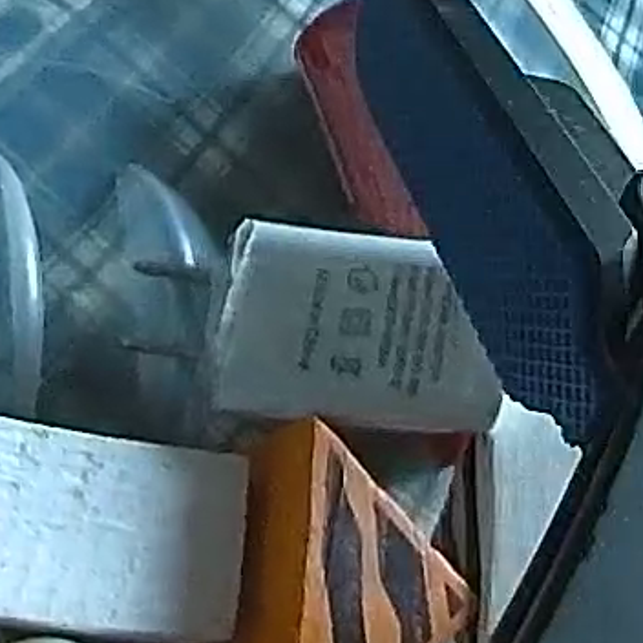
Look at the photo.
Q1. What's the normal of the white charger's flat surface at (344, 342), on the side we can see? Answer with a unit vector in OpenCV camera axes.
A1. [0.14, -0.08, -0.99]

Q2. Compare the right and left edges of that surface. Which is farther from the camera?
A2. Right.

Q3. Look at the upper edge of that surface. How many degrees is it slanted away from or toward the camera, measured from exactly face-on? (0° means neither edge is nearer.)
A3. Away by 4 deg.

